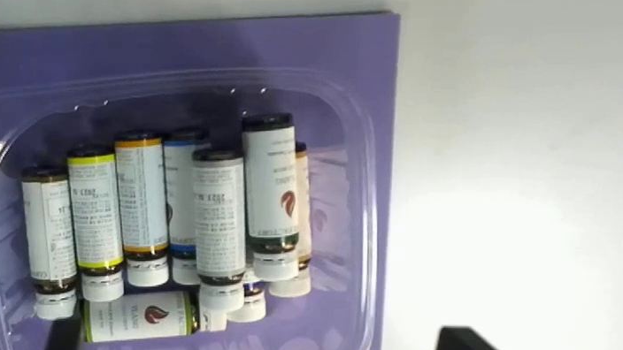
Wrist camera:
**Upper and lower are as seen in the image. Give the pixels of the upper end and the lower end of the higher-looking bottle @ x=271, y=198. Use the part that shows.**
x=267, y=114 and x=275, y=281

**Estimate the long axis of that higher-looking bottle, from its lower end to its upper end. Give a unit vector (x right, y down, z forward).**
(-0.05, -0.99, -0.13)

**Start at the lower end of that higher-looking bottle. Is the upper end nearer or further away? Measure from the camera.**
Nearer.

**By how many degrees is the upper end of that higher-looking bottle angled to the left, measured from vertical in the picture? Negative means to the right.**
3

